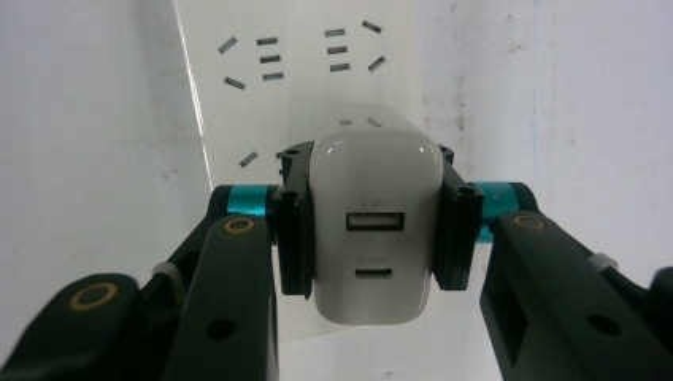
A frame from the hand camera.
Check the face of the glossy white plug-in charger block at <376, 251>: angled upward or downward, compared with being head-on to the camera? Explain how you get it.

Normal (right, down, forward): x=0.01, y=0.35, z=-0.94
Result: down

